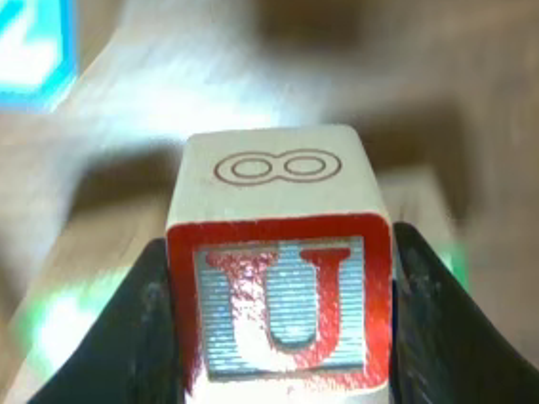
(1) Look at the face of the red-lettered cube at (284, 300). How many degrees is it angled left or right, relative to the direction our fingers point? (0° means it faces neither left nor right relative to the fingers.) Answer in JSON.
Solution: {"direction": "right", "degrees": 2}
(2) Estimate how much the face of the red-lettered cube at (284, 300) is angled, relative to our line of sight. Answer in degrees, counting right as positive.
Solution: 4
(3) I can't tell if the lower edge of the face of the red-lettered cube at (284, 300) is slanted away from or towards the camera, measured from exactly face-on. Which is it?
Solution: away
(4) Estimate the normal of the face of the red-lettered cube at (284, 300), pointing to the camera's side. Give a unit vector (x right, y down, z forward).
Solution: x=0.04, y=0.40, z=-0.91
